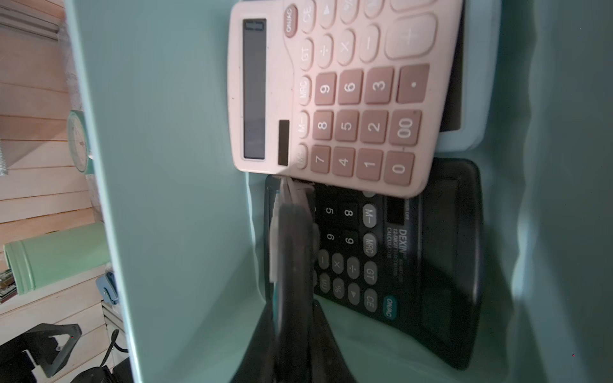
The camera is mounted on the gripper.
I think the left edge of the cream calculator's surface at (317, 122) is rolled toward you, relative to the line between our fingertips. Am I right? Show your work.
Normal (right, down, forward): x=-0.58, y=0.15, z=-0.80
Line between the fingertips: x=1.00, y=0.01, z=0.05
Result: No

